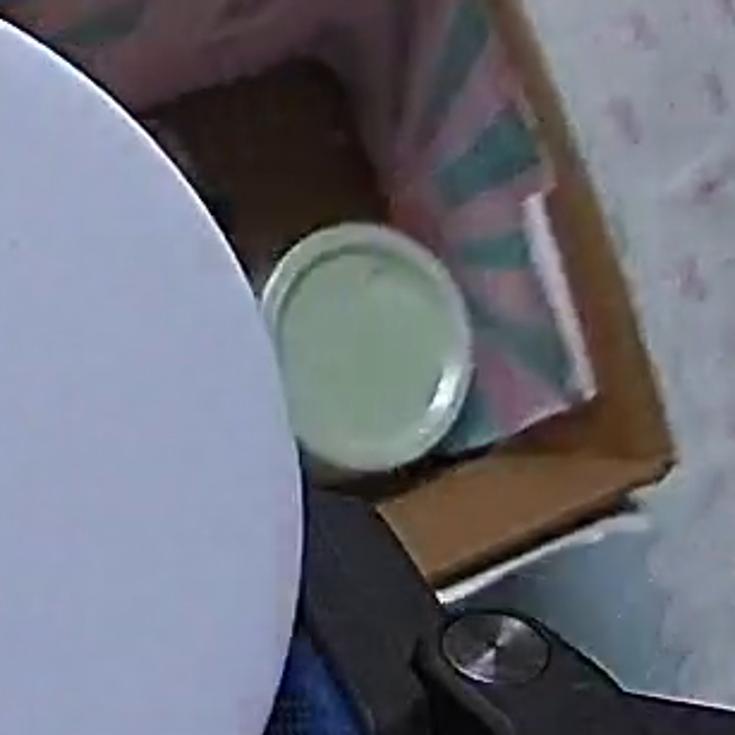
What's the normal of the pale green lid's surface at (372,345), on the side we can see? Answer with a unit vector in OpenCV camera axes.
[0.47, -0.23, -0.86]
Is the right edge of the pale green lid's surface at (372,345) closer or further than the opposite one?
Further
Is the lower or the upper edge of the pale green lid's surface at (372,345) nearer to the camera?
Lower
